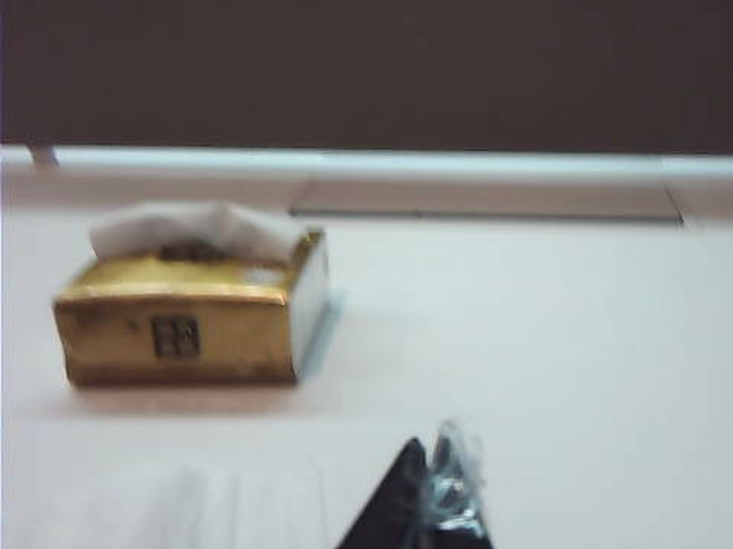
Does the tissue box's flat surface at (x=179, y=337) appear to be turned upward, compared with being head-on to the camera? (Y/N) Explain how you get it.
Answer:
Normal (right, down, forward): x=-0.10, y=0.45, z=-0.89
Result: N
